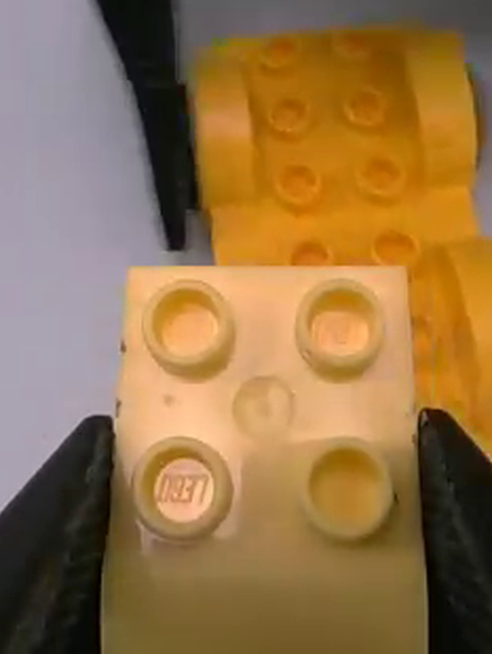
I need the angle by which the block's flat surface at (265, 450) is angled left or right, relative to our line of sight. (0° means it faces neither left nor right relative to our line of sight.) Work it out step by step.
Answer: Normal (right, down, forward): (-0.06, -0.21, -0.98)
Result: 2° left
